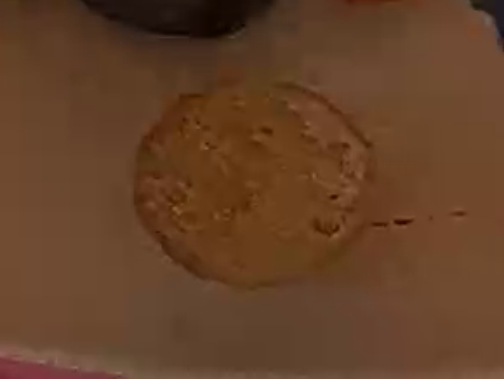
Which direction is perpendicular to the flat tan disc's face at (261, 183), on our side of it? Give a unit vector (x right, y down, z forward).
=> x=0.05, y=0.01, z=-1.00
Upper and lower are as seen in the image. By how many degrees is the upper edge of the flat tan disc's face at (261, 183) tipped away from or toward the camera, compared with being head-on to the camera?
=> 0 deg
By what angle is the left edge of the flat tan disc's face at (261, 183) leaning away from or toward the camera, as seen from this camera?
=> Toward the camera by 3 deg
